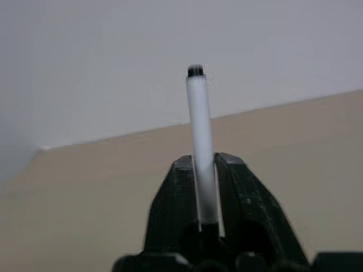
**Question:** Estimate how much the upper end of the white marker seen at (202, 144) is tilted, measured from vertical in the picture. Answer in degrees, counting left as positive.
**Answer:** 6

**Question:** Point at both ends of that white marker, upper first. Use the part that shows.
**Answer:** (194, 65) and (210, 224)

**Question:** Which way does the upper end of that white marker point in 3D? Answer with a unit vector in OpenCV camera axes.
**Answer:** x=-0.10, y=-0.99, z=0.03

